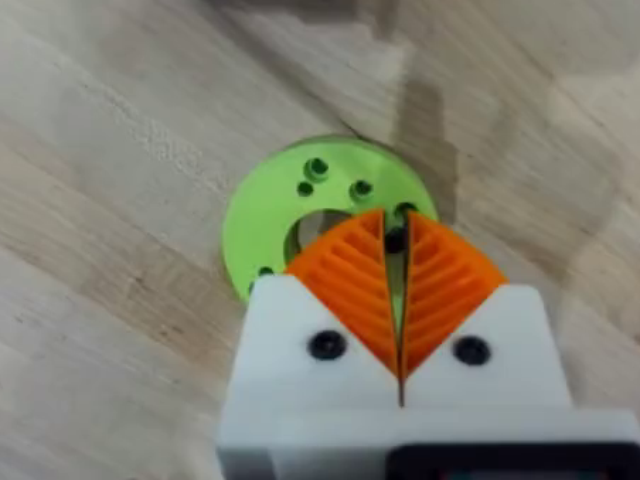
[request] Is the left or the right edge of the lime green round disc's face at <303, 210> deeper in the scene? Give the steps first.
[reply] Normal (right, down, forward): (-0.14, 0.32, -0.94)
Result: Left.
